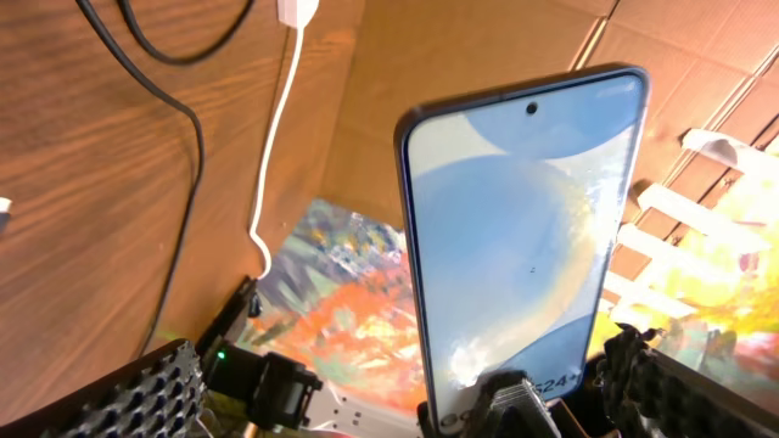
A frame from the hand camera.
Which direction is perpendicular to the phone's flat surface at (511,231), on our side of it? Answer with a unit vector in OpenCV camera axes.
x=0.25, y=0.52, z=-0.82

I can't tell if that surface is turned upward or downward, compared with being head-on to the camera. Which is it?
Downward.

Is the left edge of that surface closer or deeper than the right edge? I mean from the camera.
Closer.

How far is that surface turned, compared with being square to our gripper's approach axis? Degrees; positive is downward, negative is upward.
6

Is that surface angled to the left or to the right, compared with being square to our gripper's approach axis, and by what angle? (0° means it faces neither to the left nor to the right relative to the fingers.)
To the right by 15°.

